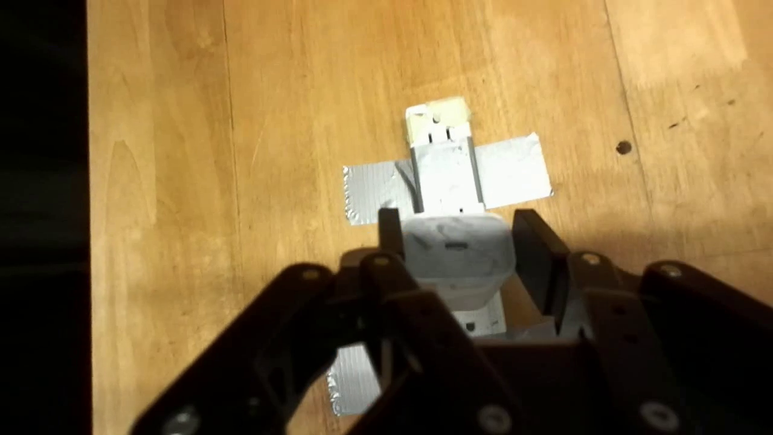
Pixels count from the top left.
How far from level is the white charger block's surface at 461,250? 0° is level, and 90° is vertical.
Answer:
19 degrees
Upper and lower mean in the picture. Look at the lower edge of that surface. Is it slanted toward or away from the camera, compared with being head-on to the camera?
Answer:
Toward the camera
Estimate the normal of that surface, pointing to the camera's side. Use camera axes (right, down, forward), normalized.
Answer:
(-0.06, -0.41, -0.91)
